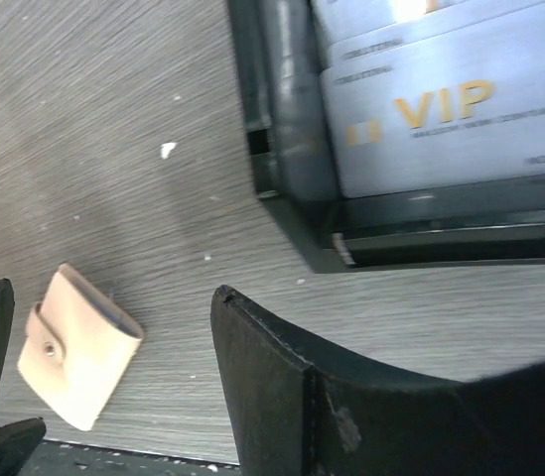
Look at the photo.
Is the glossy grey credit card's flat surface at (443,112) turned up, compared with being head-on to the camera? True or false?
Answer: False.
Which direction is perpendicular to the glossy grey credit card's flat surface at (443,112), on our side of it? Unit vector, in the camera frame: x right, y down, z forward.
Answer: [-0.28, 0.43, -0.86]
